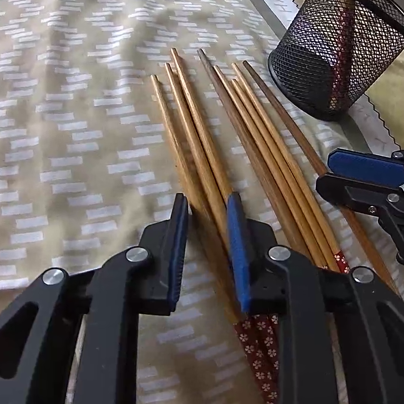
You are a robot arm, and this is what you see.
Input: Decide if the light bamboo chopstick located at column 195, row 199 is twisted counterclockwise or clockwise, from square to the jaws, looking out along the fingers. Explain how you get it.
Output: Ends: upper column 153, row 75; lower column 241, row 321
Axis, lower to upper (right, down, forward): (-0.33, -0.91, 0.24)
Fingers: (0.00, -0.50, 0.87)
Result: counterclockwise
